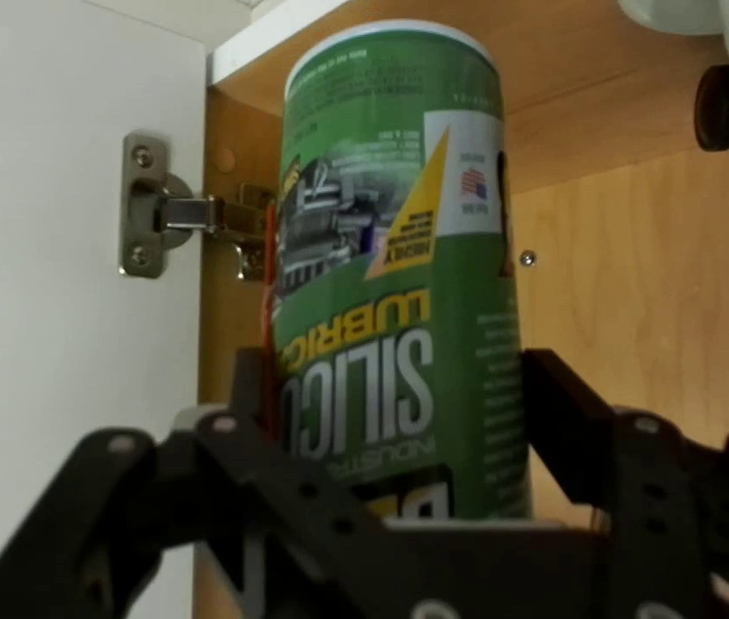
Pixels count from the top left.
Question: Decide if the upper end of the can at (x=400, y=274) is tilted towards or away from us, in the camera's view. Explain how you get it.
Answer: Ends: upper (x=390, y=20); lower (x=409, y=518)
Axis, lower to upper (right, down, forward): x=-0.02, y=-0.97, z=0.26
Result: Away from us

